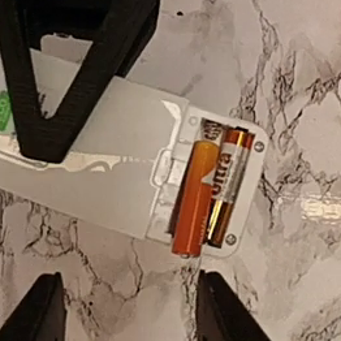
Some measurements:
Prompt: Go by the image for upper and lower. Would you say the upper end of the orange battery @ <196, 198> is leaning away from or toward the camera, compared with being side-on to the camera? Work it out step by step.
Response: Ends: upper <207, 141>; lower <184, 255>
Axis, lower to upper (right, down, forward): x=0.20, y=-0.95, z=0.24
Result: away

